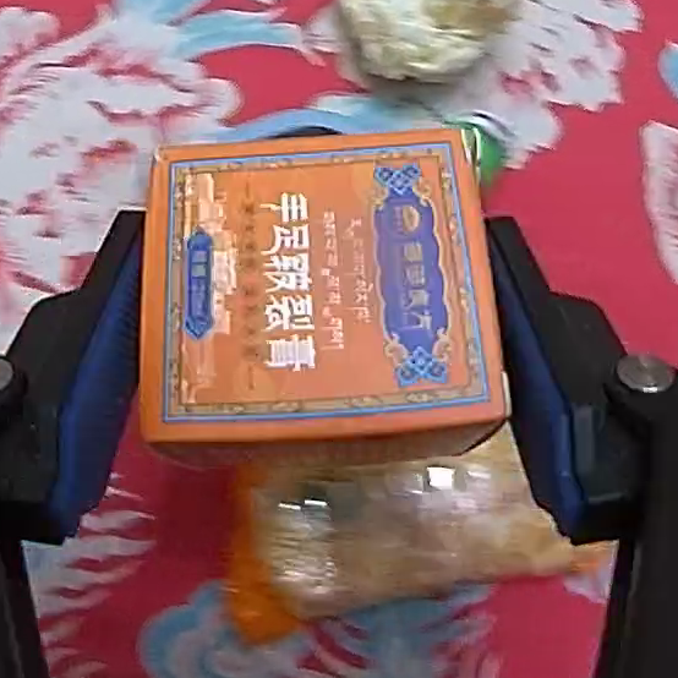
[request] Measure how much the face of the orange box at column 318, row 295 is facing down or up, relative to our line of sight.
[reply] up by 19 degrees
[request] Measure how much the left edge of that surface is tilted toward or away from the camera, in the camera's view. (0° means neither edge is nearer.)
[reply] away from the camera by 4 degrees
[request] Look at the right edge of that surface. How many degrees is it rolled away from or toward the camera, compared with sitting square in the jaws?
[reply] toward the camera by 4 degrees
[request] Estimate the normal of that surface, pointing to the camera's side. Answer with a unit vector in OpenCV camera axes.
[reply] [-0.05, -0.27, -0.96]
